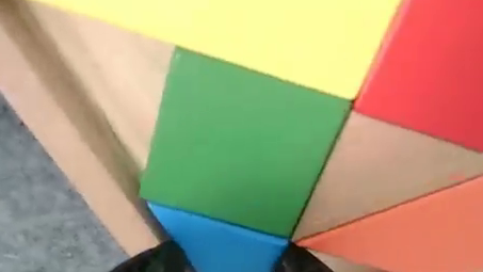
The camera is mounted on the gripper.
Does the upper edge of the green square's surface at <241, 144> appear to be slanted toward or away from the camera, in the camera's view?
toward
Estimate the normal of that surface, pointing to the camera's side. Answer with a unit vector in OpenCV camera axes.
x=-0.08, y=0.45, z=-0.89
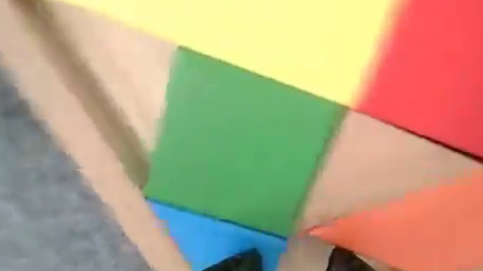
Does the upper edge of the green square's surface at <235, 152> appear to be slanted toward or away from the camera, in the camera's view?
toward
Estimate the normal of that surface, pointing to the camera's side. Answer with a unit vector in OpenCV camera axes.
x=-0.08, y=0.39, z=-0.92
